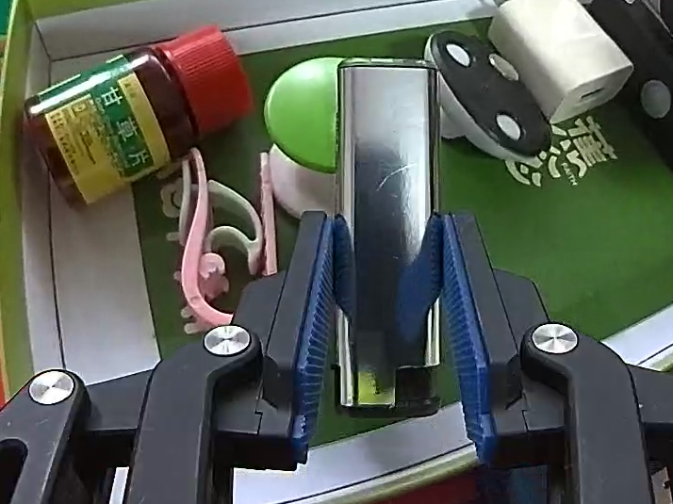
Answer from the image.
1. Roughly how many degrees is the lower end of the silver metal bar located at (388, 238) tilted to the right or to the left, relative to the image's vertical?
1 deg to the left
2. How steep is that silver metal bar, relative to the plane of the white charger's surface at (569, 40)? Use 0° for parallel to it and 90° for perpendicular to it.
24 deg
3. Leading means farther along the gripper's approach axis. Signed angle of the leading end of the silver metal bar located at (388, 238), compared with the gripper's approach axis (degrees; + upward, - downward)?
60
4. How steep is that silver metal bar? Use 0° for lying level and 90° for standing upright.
25 deg
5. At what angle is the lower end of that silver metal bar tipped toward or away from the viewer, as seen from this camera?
2 deg away from the viewer
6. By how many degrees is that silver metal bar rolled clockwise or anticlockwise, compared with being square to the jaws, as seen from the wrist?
1 deg clockwise
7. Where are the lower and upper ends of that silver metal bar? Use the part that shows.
(385, 414) and (391, 60)
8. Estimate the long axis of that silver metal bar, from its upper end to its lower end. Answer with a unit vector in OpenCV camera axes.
[-0.02, 1.00, 0.05]
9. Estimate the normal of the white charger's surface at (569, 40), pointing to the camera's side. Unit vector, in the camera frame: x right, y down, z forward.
[0.05, -0.36, -0.93]
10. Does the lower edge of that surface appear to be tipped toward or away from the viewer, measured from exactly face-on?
Toward the viewer
